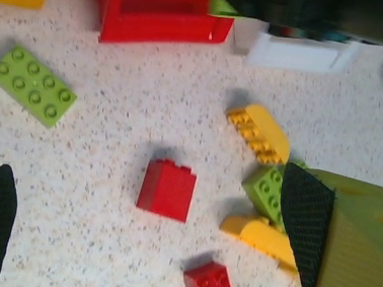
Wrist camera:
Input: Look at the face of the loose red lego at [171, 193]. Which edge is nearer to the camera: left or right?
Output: The left edge.
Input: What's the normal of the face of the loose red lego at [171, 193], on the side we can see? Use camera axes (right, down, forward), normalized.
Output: x=0.47, y=-0.03, z=-0.88
